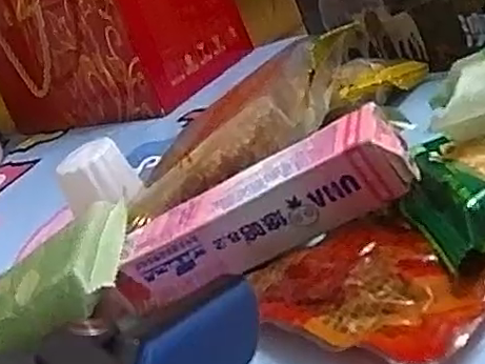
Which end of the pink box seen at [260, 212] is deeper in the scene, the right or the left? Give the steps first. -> Ends: left [120, 283]; right [402, 141]
Axis, right to left (right, down, forward): (-0.77, 0.40, 0.49)
Result: Left
